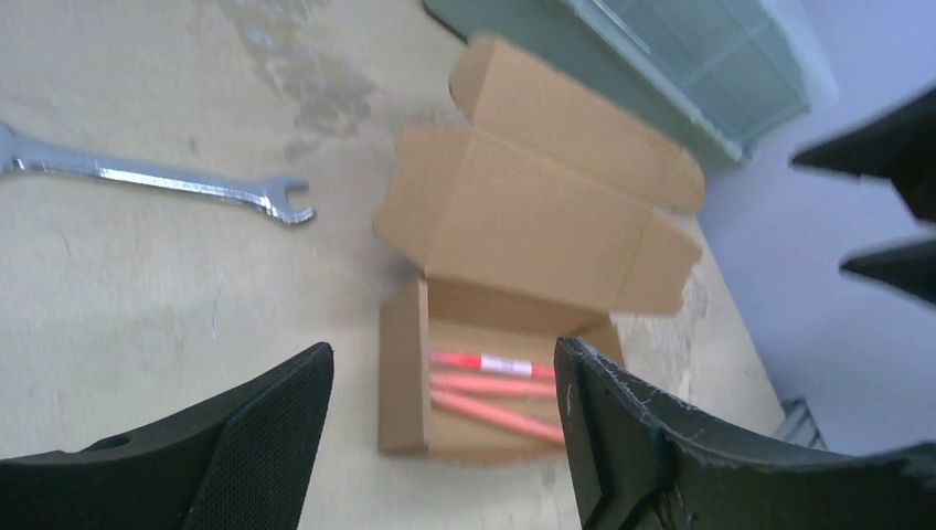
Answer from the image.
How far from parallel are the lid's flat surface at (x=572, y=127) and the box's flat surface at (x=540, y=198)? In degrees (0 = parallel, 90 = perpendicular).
1 degree
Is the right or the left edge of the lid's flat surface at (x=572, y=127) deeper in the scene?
right
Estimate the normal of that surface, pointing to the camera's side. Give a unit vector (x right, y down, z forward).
x=0.49, y=0.28, z=-0.83
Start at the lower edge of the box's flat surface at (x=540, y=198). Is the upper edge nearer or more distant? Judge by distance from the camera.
nearer
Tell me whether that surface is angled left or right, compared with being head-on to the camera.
right
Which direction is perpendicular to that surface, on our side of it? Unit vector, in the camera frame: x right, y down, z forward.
x=0.50, y=0.27, z=-0.82
